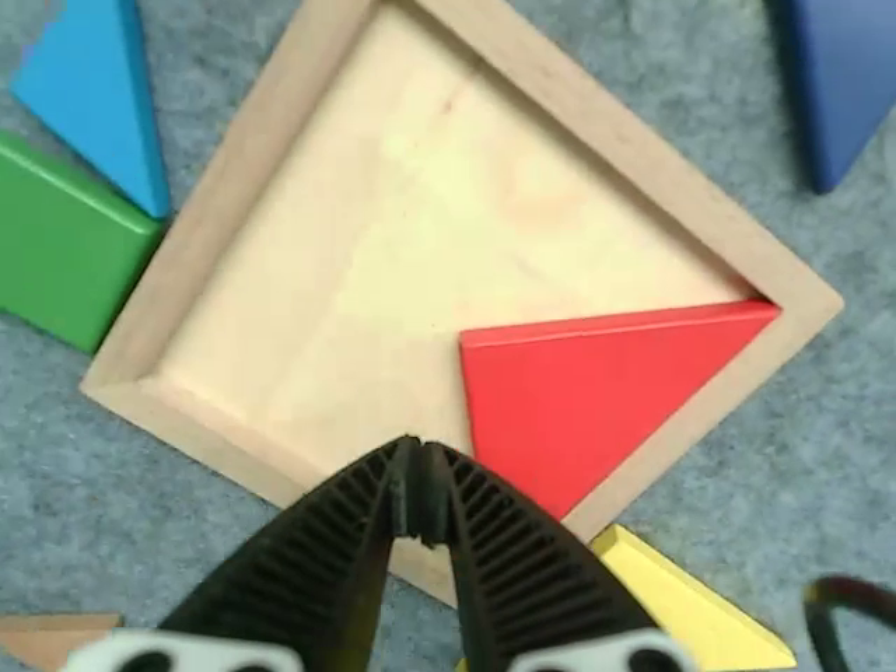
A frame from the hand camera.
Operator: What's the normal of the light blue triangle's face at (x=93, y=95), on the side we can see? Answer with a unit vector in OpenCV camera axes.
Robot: x=-0.01, y=0.38, z=-0.93
